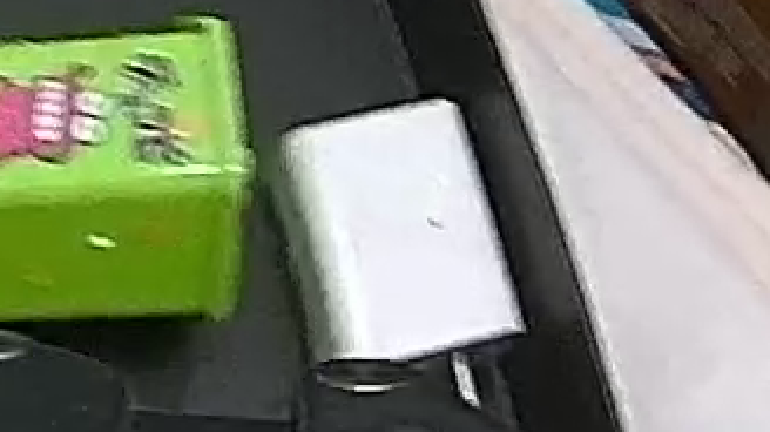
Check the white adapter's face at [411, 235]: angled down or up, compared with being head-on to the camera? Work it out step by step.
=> Normal (right, down, forward): [0.30, -0.35, -0.89]
Result: Up
